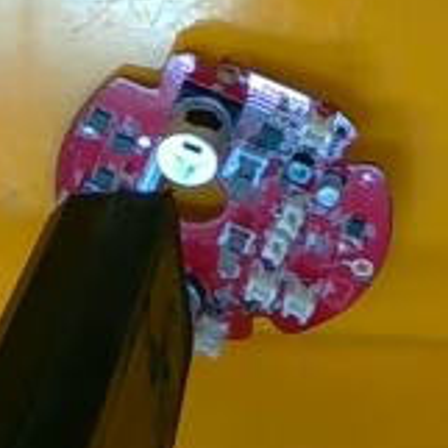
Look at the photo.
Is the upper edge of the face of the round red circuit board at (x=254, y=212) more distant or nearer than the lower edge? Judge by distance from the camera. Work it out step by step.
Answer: Normal (right, down, forward): x=-0.23, y=0.68, z=-0.69
Result: Nearer.
